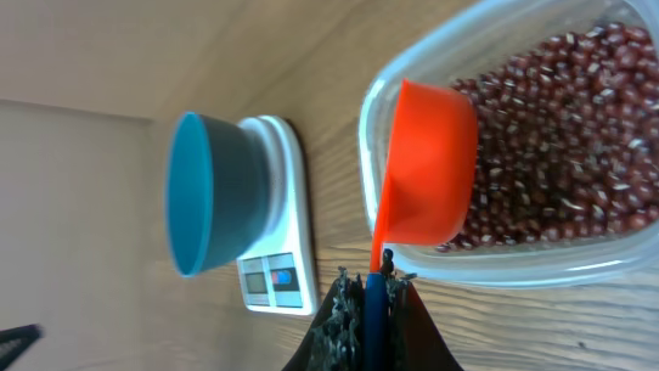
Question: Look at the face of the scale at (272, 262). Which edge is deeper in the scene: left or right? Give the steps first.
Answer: Normal (right, down, forward): x=-0.82, y=0.09, z=-0.57
Result: left

